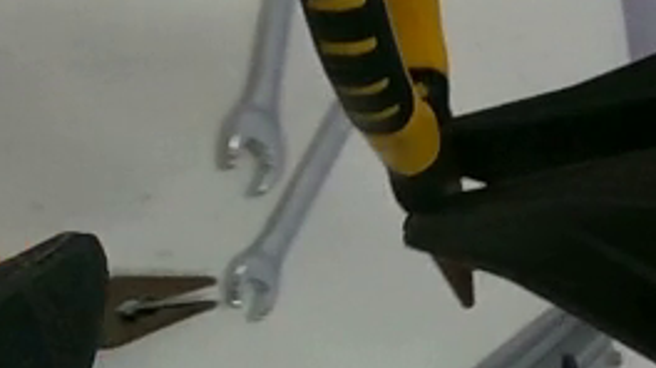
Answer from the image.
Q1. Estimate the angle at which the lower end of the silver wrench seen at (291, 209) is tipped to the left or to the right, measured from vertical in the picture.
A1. Left by 29°

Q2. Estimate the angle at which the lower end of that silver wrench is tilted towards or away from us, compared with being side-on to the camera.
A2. Towards by 35°

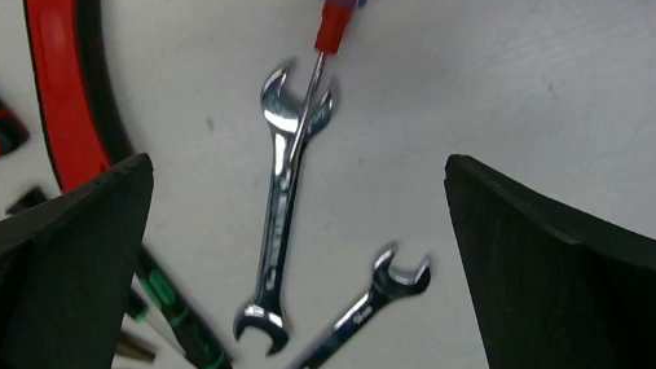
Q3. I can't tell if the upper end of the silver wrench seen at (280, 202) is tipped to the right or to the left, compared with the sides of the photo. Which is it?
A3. Right

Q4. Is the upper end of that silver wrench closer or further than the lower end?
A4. Closer

